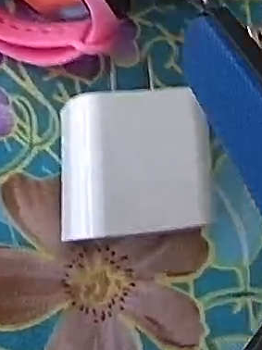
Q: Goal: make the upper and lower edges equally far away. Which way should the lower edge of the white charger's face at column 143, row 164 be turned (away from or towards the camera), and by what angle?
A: Turn it away from the camera by 10°
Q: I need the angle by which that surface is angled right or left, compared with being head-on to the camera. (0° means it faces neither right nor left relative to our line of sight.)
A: Right by 17°
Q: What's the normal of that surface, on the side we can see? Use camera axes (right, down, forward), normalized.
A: x=0.27, y=-0.15, z=-0.95
